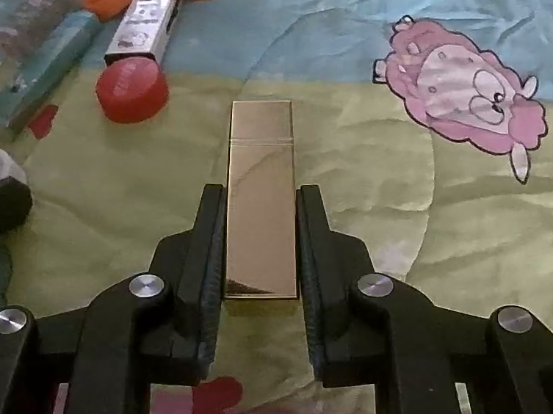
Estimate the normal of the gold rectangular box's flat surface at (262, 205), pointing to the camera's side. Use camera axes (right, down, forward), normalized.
[0.01, -0.44, -0.90]
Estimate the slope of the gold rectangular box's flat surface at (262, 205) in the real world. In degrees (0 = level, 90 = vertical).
4°
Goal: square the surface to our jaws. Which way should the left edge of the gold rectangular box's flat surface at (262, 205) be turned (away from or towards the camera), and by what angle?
turn it towards the camera by 1°
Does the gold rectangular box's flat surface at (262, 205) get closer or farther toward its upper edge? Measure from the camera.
farther
